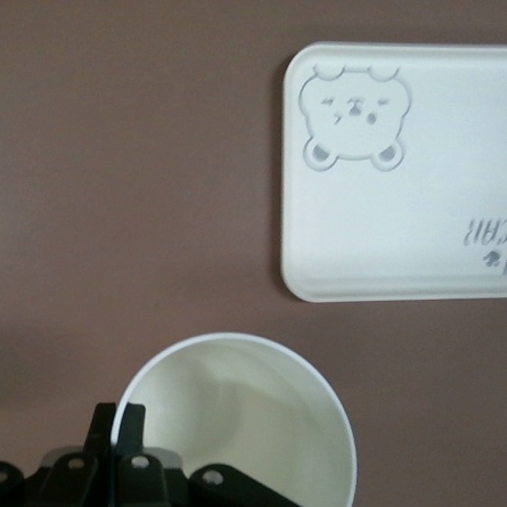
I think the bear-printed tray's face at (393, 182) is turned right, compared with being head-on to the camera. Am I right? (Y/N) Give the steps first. Normal (right, down, forward): [0.31, 0.03, -0.95]
Result: Y
